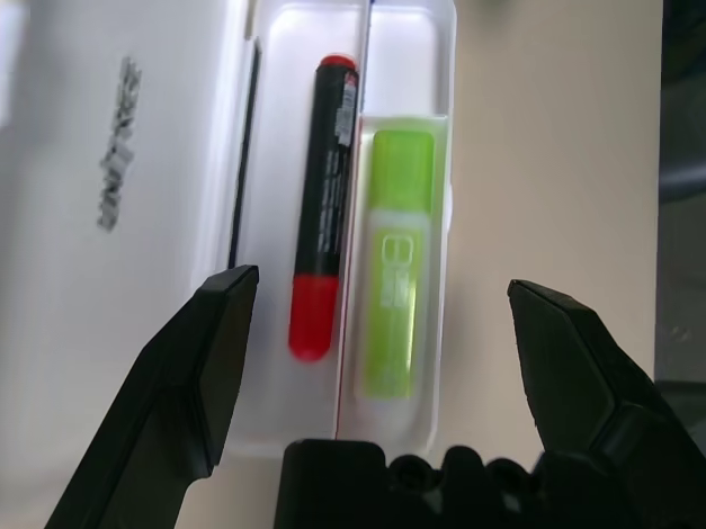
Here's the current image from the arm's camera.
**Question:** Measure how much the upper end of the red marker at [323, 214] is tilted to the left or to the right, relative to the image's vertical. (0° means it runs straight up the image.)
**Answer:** 7° to the right

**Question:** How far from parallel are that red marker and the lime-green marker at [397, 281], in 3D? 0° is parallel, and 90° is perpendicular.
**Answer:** 1°

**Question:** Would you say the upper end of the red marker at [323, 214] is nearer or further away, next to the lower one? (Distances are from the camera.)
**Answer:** further away

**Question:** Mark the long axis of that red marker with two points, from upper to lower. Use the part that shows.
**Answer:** [342, 56] and [305, 361]

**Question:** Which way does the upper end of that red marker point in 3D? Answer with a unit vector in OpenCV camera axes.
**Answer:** [0.11, -0.98, 0.15]

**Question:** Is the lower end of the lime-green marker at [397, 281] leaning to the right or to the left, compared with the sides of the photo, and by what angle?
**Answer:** 5° to the left

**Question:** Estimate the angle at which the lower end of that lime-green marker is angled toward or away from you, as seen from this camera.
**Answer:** 7° toward me

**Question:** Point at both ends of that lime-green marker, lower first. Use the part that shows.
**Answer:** [384, 432] and [410, 131]

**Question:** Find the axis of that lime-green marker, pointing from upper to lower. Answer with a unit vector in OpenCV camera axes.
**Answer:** [-0.10, 0.99, -0.14]

